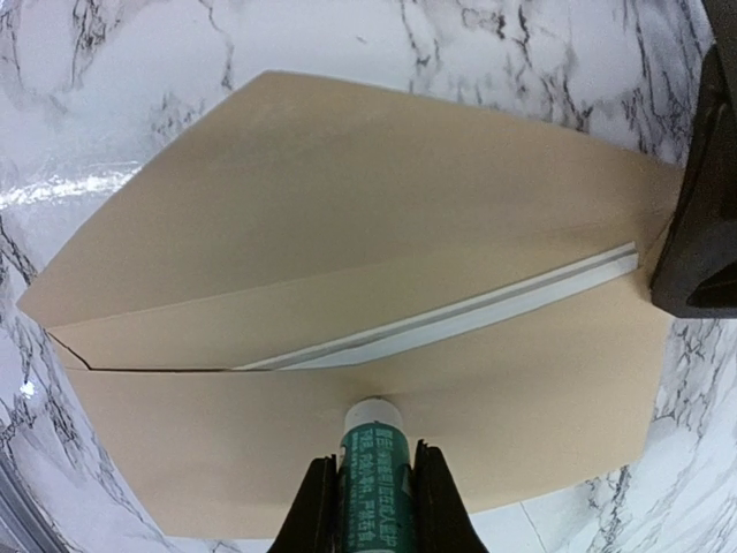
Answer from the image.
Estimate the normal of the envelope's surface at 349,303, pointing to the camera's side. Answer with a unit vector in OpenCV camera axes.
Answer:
[0.02, 0.31, -0.95]
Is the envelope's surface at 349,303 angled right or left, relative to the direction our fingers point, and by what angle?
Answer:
0 degrees
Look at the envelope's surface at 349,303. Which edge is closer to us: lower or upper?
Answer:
the upper edge
